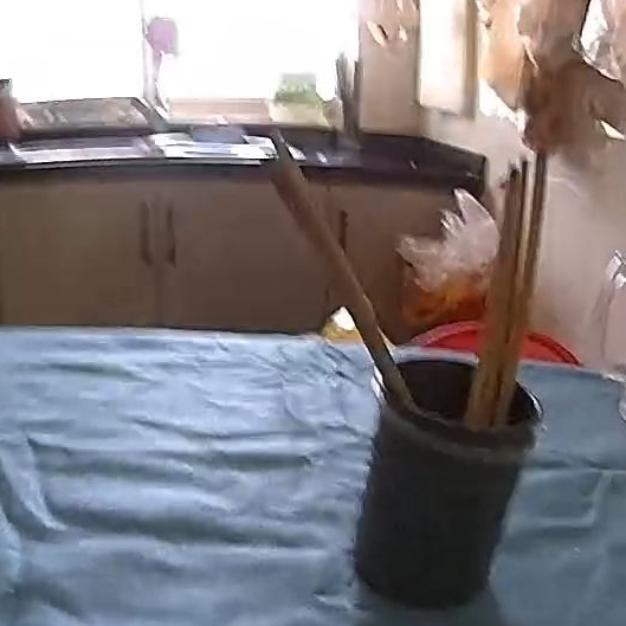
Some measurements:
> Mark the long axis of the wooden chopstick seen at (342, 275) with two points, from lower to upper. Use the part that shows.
(412, 417) and (263, 138)
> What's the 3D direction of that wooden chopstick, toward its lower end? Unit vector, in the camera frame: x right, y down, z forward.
(0.44, 0.79, 0.42)
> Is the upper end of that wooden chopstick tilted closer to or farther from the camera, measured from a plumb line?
closer to the camera
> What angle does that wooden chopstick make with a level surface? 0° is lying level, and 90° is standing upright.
57°
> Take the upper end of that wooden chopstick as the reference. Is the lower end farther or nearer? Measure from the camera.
farther
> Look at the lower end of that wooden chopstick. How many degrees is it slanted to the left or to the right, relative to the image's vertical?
28° to the right
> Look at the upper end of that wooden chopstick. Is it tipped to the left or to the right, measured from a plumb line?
to the left
